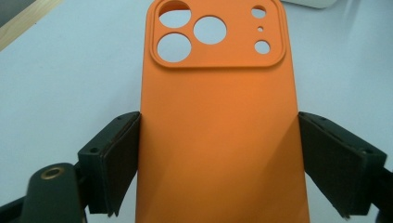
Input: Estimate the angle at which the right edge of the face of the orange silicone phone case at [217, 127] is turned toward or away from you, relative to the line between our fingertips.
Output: 0 deg.
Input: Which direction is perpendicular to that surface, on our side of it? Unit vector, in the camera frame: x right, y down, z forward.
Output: [0.00, -0.19, -0.98]
